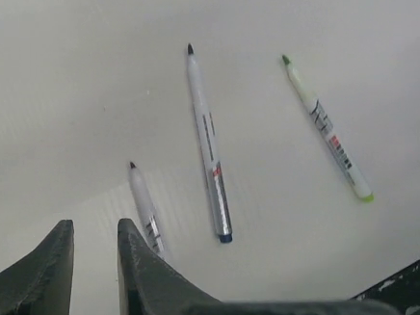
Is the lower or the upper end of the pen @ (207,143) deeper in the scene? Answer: lower
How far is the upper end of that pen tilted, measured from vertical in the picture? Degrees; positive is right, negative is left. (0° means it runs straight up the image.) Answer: -11
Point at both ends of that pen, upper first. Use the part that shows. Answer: (188,44) and (226,242)
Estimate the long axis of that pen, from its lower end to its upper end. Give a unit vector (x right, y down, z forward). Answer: [-0.18, -0.96, -0.19]
